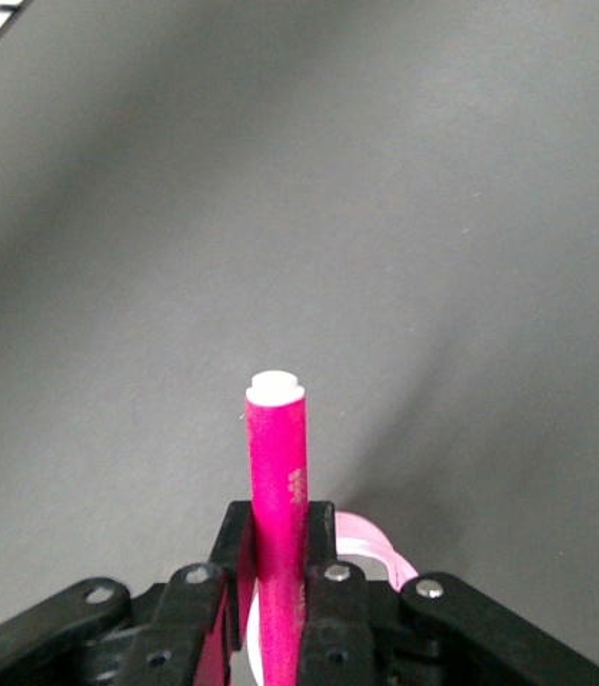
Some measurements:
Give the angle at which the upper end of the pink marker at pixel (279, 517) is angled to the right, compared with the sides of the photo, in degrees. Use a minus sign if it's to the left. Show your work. Ends: upper (278, 370); lower (282, 685)
Result: -1
